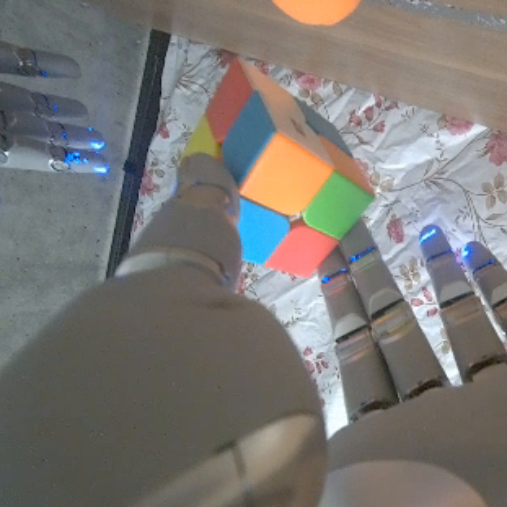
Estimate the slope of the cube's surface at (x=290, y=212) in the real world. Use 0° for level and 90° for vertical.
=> 60 degrees.
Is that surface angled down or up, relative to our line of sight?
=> Down.
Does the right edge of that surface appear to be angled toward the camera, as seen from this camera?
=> No.
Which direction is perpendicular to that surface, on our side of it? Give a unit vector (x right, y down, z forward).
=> [0.19, 0.71, -0.68]
